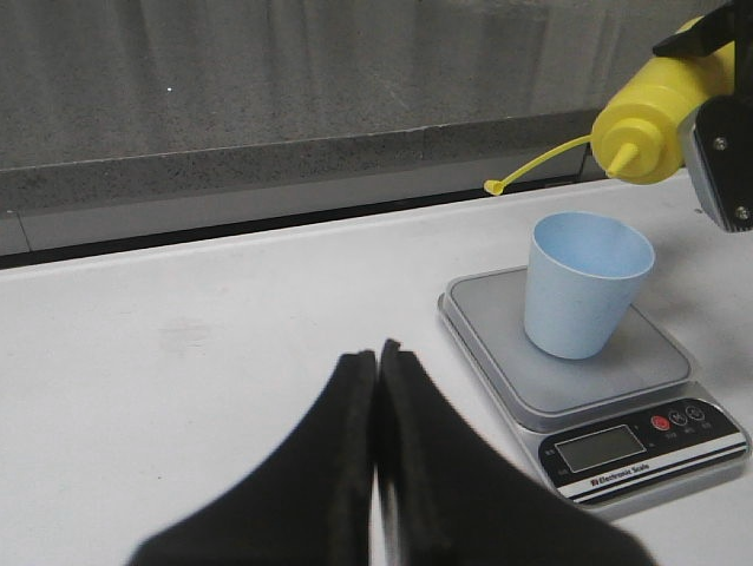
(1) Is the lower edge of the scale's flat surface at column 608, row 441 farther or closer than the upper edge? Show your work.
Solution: Normal (right, down, forward): [0.08, -0.71, -0.70]
Result: closer
